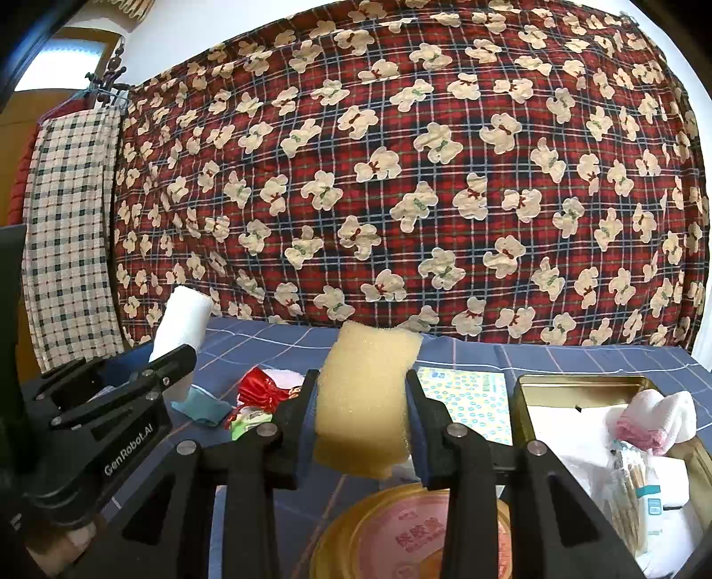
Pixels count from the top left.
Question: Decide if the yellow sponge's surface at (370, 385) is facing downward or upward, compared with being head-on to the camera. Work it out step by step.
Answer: Normal (right, down, forward): x=-0.01, y=-0.75, z=-0.67
Result: Up.

